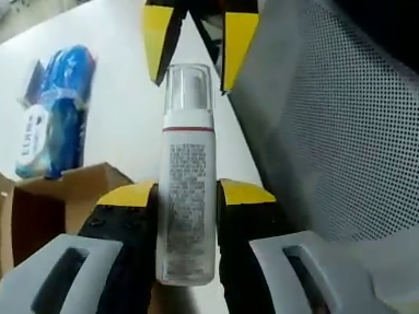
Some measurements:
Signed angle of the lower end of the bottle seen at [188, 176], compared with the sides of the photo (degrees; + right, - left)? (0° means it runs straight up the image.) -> -4
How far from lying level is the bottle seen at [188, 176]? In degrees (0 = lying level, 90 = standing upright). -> 6°
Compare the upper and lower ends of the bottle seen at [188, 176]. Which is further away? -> The upper end
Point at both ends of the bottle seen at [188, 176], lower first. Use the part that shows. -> [179, 285] and [194, 64]
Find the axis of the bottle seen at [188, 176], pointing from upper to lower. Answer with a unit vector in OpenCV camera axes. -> [-0.02, 0.96, -0.28]
